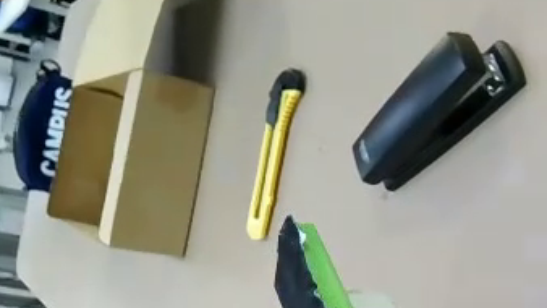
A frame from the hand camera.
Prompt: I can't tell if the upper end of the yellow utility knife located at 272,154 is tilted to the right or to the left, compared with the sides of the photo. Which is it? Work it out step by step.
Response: Ends: upper 287,68; lower 254,239
Result: right

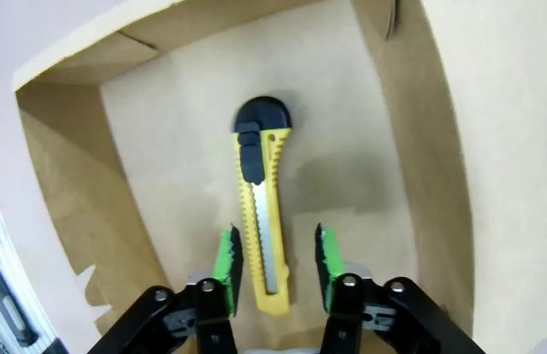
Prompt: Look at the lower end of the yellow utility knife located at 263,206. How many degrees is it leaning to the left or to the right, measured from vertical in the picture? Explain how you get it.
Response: Ends: lower 272,315; upper 255,97
Result: 4 deg right

